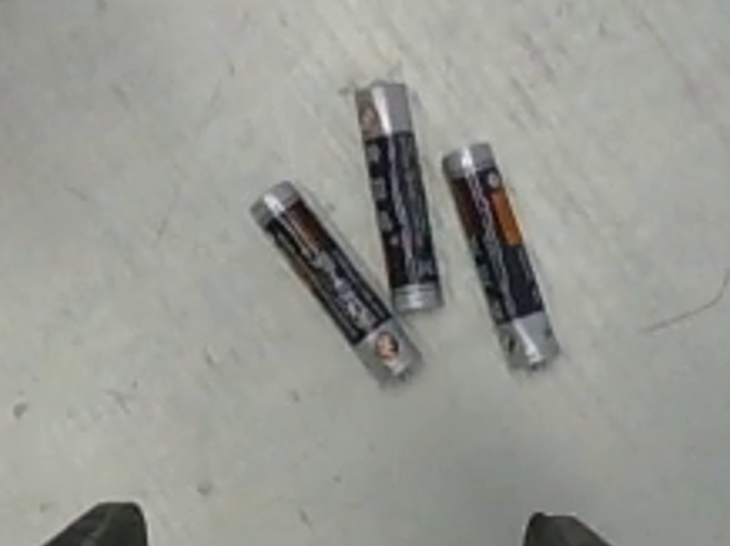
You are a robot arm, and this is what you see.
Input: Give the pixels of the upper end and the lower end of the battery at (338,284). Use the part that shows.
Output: (268,191) and (408,376)
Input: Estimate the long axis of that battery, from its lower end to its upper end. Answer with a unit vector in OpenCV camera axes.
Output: [-0.60, -0.80, 0.06]
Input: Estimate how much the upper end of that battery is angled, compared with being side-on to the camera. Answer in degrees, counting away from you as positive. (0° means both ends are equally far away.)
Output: 4
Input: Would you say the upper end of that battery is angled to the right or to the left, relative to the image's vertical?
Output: left
